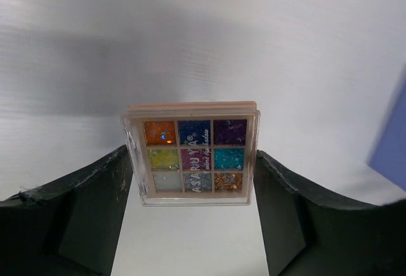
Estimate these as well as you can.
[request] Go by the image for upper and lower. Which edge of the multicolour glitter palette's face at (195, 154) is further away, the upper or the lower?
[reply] Lower
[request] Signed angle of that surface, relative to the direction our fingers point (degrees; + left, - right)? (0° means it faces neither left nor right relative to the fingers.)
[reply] -2
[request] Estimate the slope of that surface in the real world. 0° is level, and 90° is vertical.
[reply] 24°
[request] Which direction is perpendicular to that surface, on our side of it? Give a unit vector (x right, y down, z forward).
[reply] [0.02, 0.59, -0.81]
